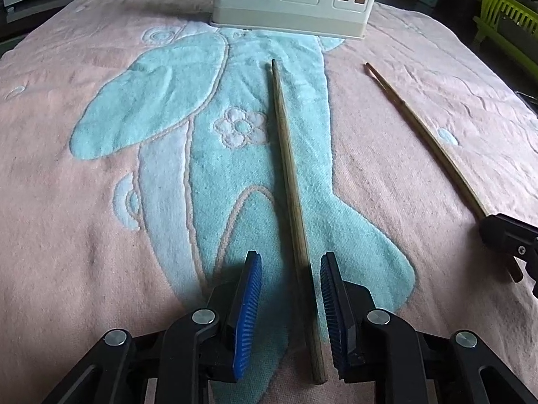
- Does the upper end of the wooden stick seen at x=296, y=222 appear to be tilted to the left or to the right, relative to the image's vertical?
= Left.
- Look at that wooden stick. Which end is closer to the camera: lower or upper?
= Lower.
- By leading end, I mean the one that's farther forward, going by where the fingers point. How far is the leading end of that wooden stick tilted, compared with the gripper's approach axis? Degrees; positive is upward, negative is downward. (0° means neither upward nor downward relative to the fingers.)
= 37
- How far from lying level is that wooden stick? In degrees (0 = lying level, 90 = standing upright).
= 1 degree.
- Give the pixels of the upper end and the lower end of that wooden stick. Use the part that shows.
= x=273, y=59 and x=319, y=384
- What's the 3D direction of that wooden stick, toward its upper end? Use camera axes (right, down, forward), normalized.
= (-0.07, -0.82, 0.56)
